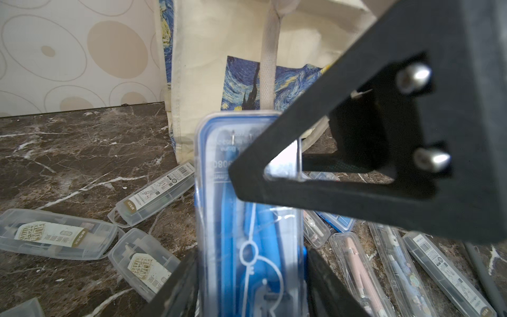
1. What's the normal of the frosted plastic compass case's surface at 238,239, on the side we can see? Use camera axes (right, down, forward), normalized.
(0.01, -0.03, -1.00)
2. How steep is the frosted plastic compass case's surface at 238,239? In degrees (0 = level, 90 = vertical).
43°
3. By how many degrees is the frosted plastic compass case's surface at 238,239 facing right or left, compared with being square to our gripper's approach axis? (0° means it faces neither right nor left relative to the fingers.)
0°
